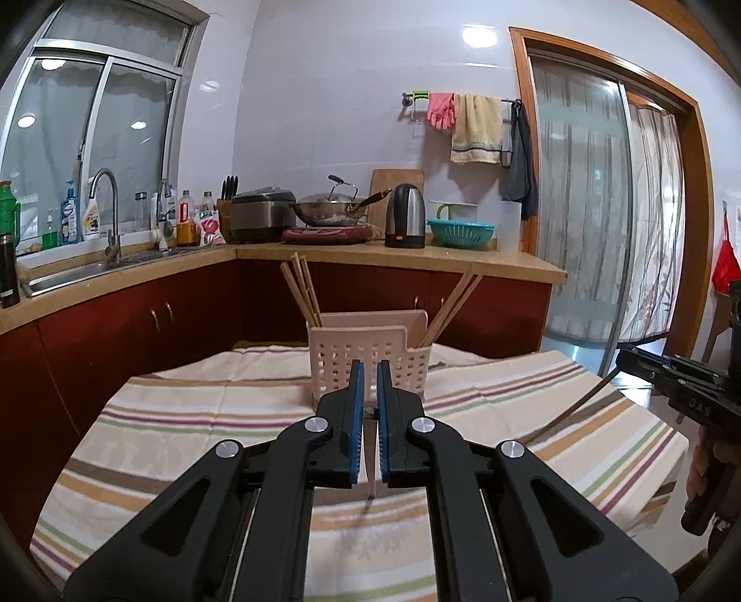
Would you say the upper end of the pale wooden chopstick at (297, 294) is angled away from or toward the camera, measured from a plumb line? toward
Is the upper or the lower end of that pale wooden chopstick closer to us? upper
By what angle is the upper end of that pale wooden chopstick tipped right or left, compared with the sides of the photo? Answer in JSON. {"direction": "left", "degrees": 26}
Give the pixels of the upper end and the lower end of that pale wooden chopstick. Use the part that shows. (281, 262) and (313, 327)
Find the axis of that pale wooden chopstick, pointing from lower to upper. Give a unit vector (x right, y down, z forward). x=-0.28, y=-0.79, z=-0.55
